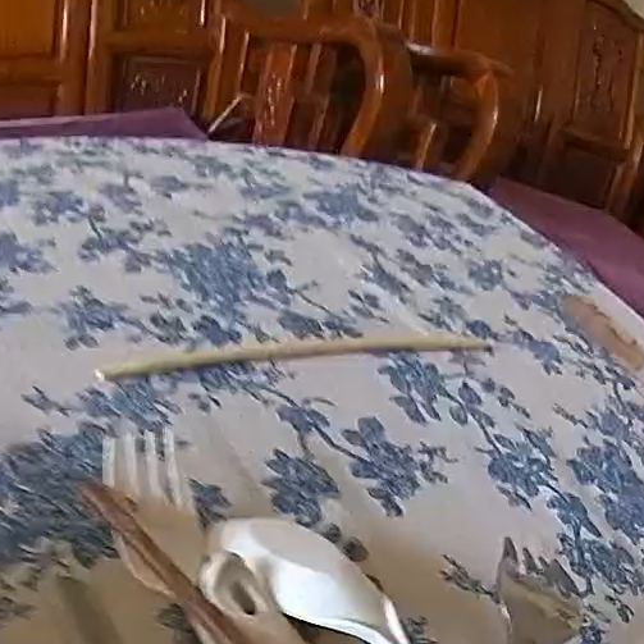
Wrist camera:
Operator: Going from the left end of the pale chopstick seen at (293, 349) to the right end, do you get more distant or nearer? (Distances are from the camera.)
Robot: more distant
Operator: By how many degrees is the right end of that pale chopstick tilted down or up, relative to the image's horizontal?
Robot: up by 5°
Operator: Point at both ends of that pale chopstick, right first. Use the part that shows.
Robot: (492, 342) and (96, 375)
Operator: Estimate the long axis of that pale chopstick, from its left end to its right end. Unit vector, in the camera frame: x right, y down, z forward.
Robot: x=0.80, y=-0.06, z=0.60
